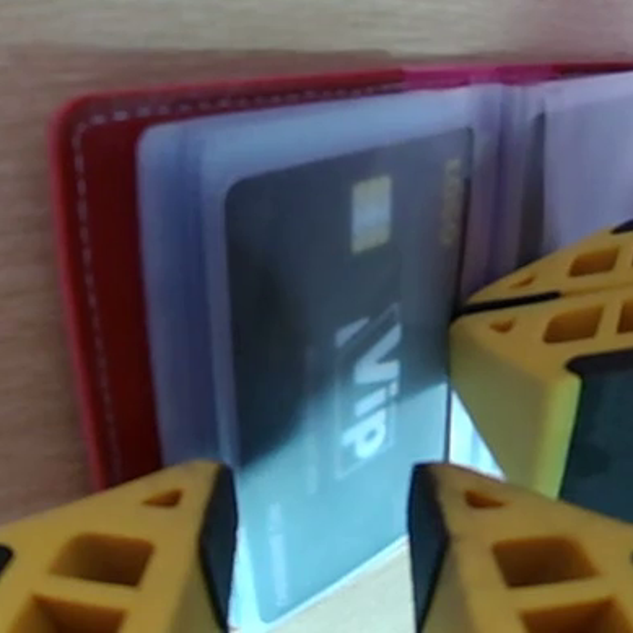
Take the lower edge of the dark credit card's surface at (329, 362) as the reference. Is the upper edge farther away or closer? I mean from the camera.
Closer
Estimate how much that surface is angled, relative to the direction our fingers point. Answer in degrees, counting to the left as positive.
-41
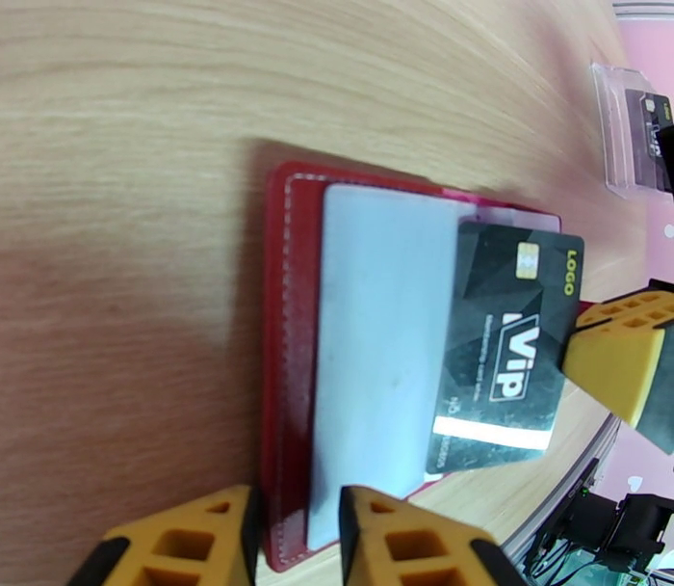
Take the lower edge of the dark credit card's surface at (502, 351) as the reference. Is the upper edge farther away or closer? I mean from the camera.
Closer
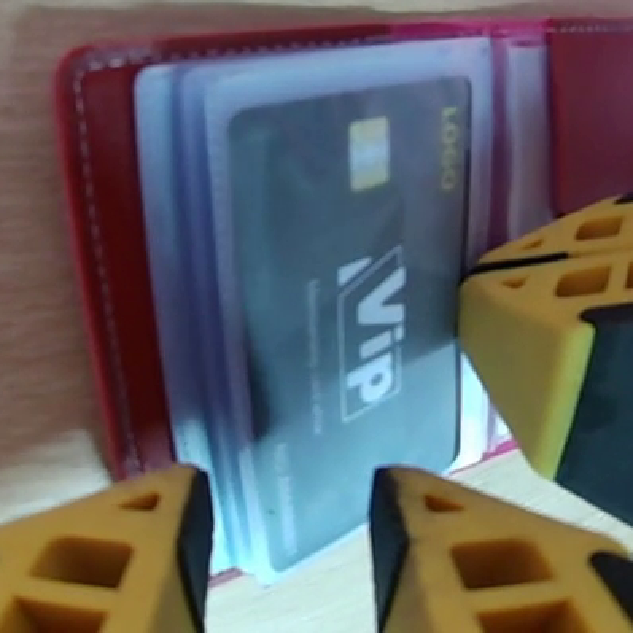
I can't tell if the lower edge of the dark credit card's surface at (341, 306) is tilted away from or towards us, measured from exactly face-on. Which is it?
Away
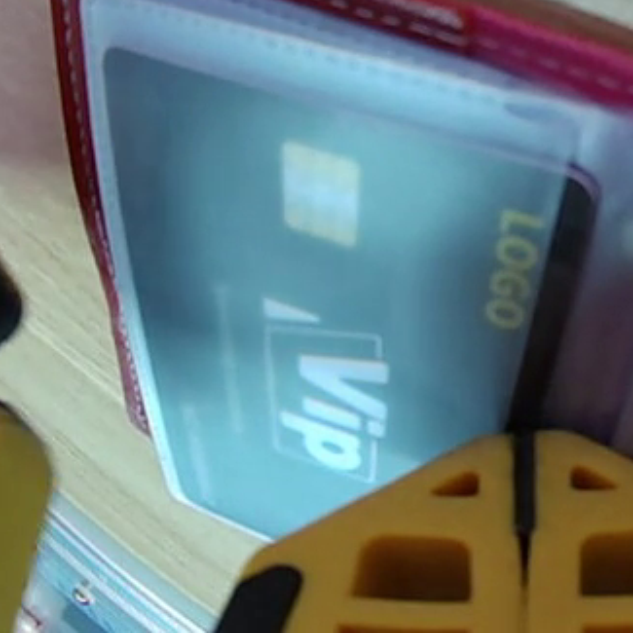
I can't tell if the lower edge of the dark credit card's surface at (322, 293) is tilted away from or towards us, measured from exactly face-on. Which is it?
Away
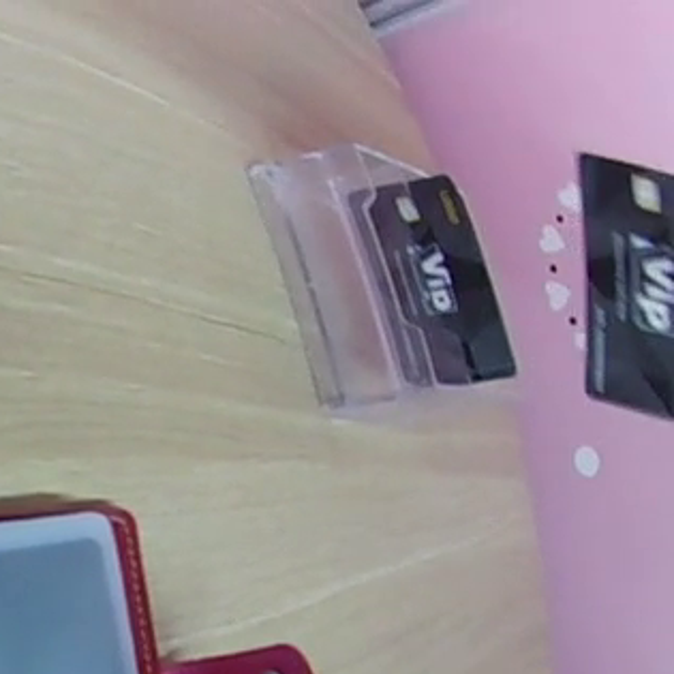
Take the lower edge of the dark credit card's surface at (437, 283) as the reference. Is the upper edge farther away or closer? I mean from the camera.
Farther away
